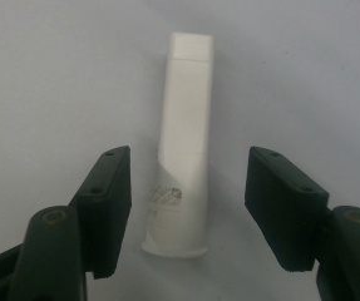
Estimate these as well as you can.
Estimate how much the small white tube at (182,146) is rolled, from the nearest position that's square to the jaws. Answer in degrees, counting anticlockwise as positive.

-5

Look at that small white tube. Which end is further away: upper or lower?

The upper end

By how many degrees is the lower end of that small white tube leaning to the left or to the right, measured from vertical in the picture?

To the left by 4°

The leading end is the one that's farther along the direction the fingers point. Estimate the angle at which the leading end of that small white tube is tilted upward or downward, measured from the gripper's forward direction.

Upward by 65°

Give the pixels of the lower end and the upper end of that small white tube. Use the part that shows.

(174,256) and (190,33)

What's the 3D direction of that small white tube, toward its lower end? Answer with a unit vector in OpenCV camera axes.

[-0.07, 0.99, -0.14]

